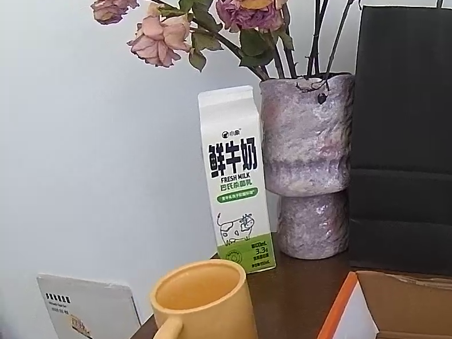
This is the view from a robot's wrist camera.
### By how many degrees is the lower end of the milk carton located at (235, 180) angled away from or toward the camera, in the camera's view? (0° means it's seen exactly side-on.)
12° away

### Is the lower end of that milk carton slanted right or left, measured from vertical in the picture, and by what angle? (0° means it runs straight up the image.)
6° right

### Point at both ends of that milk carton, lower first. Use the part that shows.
(248, 274) and (229, 87)

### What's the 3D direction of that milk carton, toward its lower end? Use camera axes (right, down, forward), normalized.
[0.13, 0.98, 0.17]

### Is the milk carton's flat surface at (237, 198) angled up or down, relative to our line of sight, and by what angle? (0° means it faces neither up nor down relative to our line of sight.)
14° down

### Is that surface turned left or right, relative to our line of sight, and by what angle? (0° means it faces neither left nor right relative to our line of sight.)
7° right

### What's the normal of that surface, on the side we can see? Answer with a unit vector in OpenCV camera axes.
[0.10, 0.18, -0.98]

